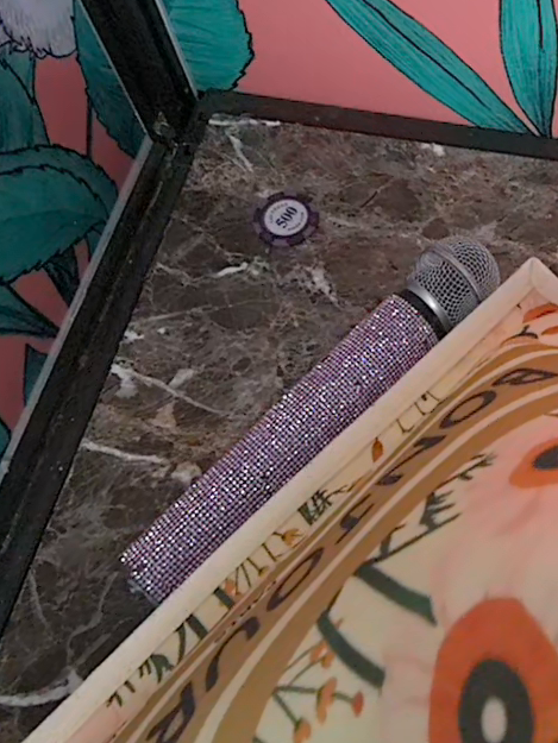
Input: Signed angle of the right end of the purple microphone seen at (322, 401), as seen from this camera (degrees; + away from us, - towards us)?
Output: 8
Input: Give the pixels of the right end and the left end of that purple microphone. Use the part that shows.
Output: (485, 247) and (128, 584)
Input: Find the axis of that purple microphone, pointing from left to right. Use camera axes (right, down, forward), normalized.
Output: x=0.74, y=-0.67, z=0.12
